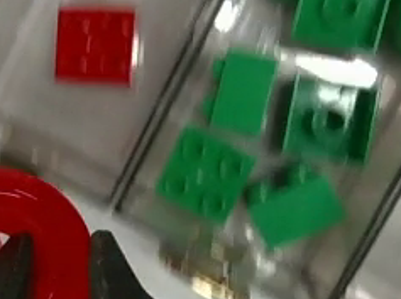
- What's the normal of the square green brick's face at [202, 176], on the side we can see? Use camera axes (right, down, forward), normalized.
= x=-0.04, y=0.06, z=-1.00
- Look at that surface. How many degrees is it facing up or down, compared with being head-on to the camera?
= Down by 6 degrees
